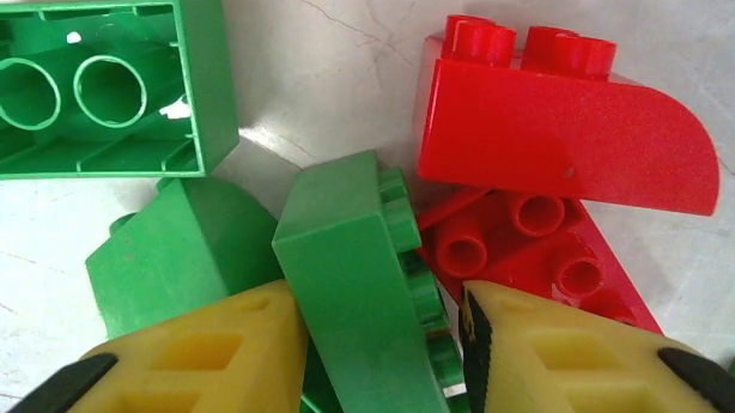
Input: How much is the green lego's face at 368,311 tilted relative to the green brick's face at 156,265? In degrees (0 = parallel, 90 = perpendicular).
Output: 32 degrees
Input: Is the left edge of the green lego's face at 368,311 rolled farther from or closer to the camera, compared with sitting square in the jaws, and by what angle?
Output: 0 degrees
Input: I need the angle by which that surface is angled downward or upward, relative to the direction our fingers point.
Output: 11 degrees upward
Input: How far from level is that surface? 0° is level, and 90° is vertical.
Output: 2 degrees
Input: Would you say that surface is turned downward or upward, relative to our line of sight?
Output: Downward
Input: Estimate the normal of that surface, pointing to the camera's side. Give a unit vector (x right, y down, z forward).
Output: [-0.04, 0.42, -0.91]
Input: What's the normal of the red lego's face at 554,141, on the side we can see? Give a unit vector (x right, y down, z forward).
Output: [-0.06, 0.43, -0.90]
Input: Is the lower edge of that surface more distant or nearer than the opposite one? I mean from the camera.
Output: More distant
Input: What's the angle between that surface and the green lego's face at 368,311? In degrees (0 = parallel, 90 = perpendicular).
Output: 2 degrees
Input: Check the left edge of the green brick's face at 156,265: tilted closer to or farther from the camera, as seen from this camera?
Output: Farther from the camera
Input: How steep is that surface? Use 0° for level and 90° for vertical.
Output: 33 degrees
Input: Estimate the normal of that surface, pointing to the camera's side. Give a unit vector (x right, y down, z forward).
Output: [-0.41, 0.01, -0.91]
